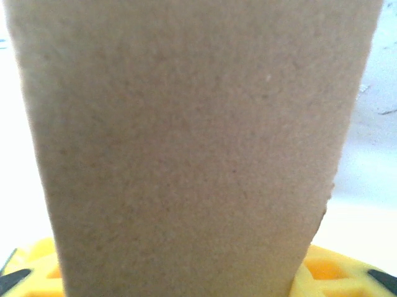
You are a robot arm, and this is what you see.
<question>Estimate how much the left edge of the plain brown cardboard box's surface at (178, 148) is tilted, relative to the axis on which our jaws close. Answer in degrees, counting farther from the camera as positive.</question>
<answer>-14</answer>
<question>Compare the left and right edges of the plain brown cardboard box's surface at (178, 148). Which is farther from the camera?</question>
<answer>right</answer>
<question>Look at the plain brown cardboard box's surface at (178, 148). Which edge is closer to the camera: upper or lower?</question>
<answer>upper</answer>
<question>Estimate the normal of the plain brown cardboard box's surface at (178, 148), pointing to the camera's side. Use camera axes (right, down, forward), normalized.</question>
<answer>[0.23, 0.27, -0.93]</answer>
